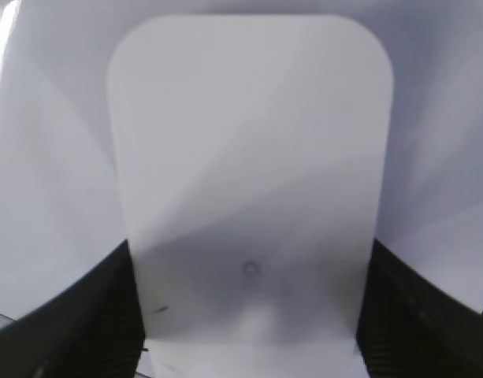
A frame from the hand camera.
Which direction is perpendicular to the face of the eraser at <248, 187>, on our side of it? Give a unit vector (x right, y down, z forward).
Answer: (-0.04, 0.40, -0.91)
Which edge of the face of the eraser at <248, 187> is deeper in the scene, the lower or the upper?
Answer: The lower edge
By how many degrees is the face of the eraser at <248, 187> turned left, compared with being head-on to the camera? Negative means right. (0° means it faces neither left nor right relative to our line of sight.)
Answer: 1
